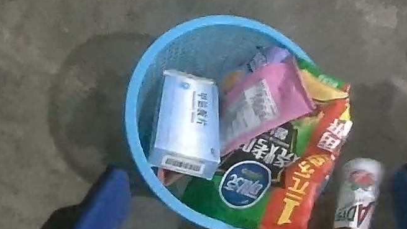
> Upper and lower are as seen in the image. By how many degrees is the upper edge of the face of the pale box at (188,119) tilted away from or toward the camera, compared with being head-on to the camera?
away by 45°
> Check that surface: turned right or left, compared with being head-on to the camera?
right
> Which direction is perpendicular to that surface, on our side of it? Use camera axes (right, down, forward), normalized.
(0.26, -0.70, -0.67)
